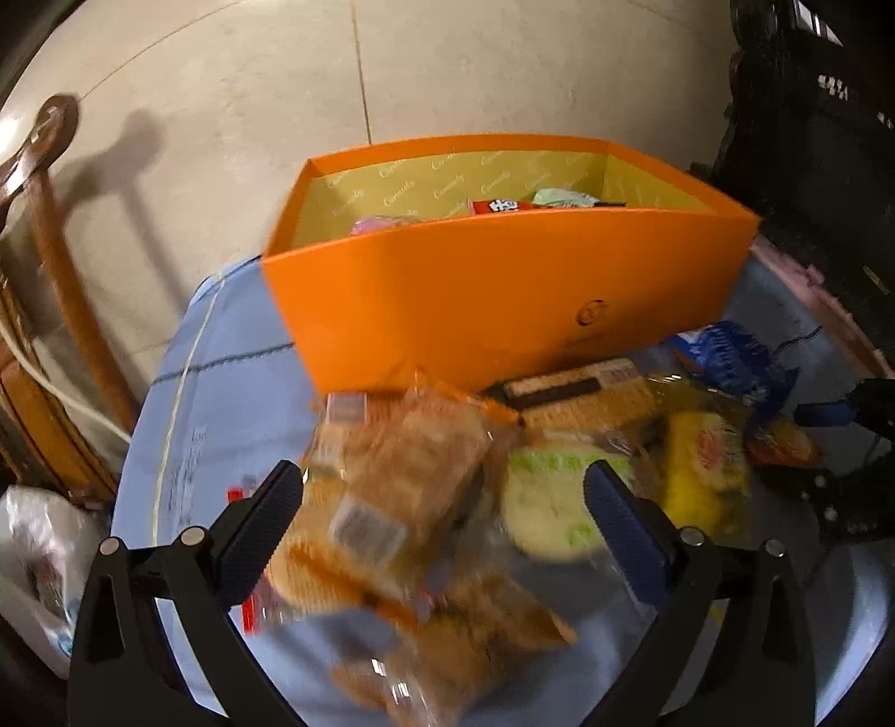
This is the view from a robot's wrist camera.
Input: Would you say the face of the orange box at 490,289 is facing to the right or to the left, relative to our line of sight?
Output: To the right
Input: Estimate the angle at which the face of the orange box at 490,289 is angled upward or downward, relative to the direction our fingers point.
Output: Downward by 33 degrees
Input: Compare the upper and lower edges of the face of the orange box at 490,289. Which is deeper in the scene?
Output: The lower edge
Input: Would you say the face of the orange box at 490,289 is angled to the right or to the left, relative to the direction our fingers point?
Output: To the right
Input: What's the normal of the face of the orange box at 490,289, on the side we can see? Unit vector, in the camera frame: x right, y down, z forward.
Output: [0.25, 0.71, -0.66]
